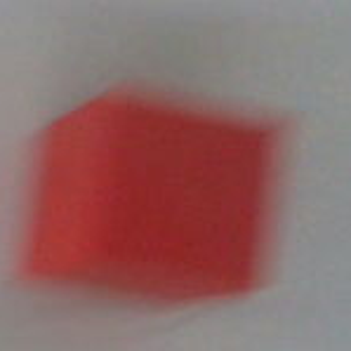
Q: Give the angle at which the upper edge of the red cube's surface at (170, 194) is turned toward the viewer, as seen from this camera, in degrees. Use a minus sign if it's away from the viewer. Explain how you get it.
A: Normal (right, down, forward): [0.29, -0.05, -0.95]
Result: -2
